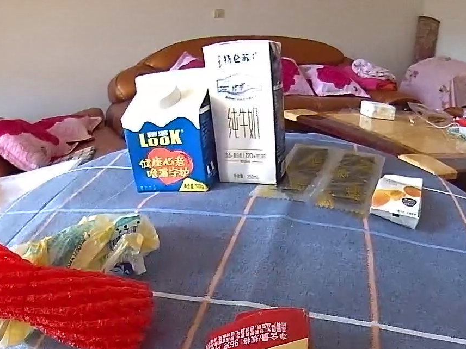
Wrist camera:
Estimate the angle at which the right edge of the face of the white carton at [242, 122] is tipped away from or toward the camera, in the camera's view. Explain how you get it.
Normal (right, down, forward): (-0.31, 0.34, -0.89)
Result: 17 deg toward the camera
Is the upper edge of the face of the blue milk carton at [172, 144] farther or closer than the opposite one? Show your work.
Normal (right, down, forward): (-0.25, 0.33, -0.91)
Result: closer
